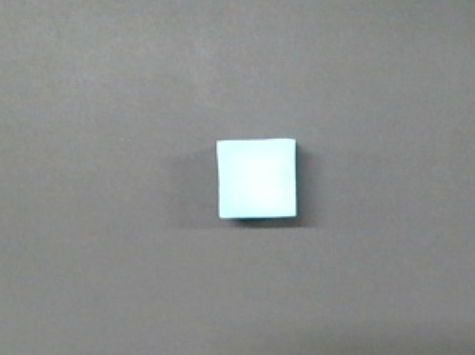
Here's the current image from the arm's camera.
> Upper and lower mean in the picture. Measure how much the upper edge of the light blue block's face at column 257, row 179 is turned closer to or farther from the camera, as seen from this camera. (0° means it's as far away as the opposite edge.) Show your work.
Normal (right, down, forward): [-0.12, 0.02, -0.99]
Result: closer by 1°
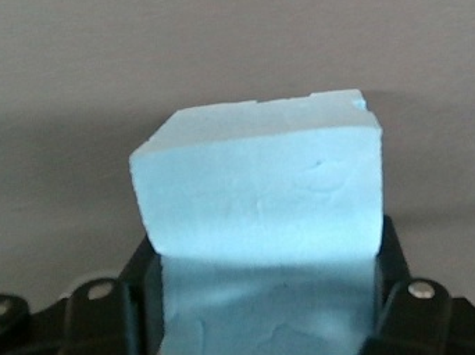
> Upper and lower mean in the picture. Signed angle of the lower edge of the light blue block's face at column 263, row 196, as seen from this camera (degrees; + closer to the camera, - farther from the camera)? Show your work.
Normal (right, down, forward): [-0.10, 0.35, -0.93]
Result: -22
